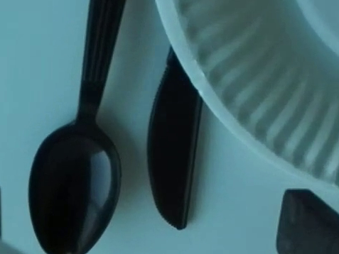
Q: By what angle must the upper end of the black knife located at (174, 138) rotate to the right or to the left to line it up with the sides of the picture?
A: turn it to the left by 1°
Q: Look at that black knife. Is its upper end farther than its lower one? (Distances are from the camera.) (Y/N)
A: N
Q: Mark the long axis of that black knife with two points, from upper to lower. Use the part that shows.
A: (175, 48) and (172, 229)
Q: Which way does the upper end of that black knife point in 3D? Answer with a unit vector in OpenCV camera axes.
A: [0.01, -0.89, -0.45]
